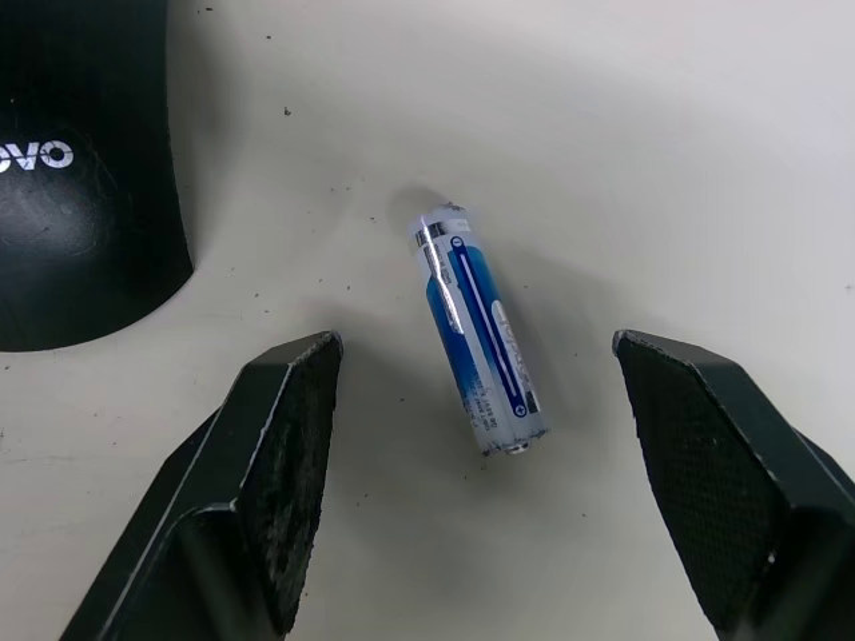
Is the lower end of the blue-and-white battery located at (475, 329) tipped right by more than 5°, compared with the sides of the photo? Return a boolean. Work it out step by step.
Ends: lower (516, 453); upper (435, 208)
Result: true
